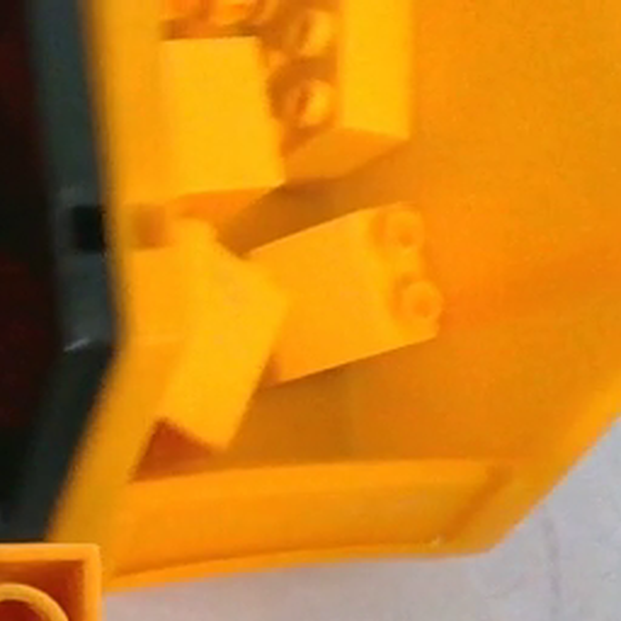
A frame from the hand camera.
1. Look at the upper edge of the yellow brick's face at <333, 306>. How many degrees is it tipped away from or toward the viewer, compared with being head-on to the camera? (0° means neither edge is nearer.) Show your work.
Normal (right, down, forward): (-0.07, -0.01, -1.00)
Result: 1° away from the viewer
